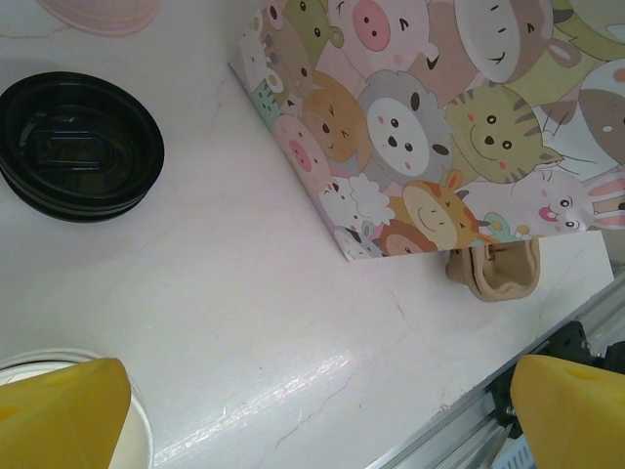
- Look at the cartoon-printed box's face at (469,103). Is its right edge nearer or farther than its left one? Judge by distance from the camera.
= nearer
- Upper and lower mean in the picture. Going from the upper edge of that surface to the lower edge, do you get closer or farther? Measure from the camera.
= farther
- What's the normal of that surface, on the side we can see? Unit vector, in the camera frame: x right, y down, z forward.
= (-0.72, 0.51, -0.48)
